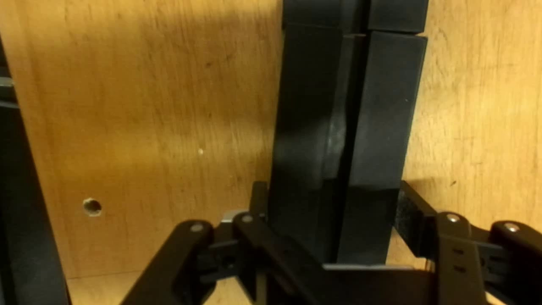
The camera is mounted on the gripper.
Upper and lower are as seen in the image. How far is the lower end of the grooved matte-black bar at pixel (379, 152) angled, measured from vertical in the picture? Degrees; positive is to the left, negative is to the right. 10
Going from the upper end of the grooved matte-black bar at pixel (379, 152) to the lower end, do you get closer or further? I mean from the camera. Further.
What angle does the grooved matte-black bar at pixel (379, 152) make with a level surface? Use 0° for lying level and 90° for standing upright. 1 degree.
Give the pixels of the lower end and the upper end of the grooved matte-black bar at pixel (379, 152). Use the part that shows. (358, 267) and (401, 32)
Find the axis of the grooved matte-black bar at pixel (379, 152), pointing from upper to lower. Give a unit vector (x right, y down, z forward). (-0.10, 0.97, 0.22)
